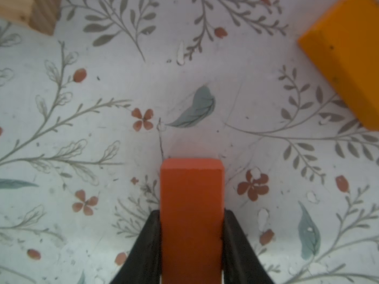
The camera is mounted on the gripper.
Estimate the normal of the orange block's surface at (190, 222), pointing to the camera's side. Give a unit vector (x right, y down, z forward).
x=-0.02, y=0.18, z=-0.98

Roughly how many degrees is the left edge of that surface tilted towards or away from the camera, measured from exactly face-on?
1 degree away from the camera

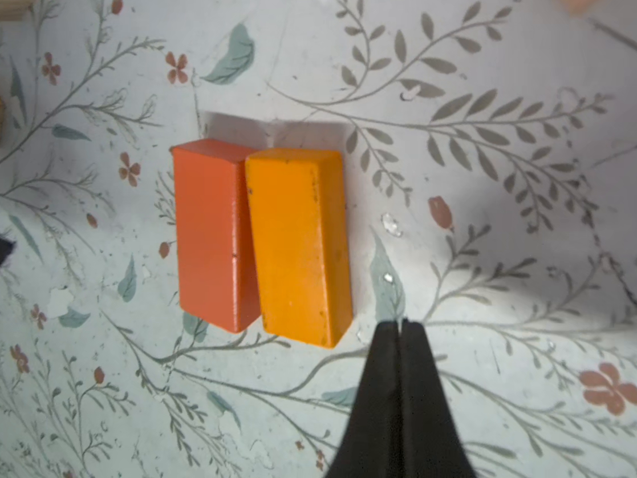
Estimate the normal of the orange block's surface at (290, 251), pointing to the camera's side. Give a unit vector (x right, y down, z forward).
x=-0.55, y=0.38, z=-0.75

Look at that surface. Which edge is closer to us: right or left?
The right edge

